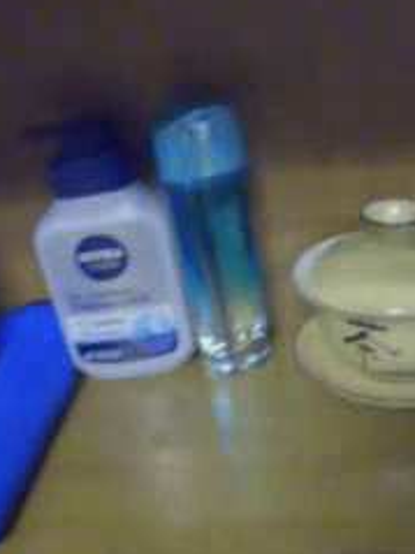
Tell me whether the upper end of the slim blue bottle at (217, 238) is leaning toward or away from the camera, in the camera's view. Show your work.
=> Ends: upper (189, 105); lower (245, 372)
Axis, lower to upper (right, down, forward): (-0.18, -0.89, -0.42)
Result: Toward the camera.
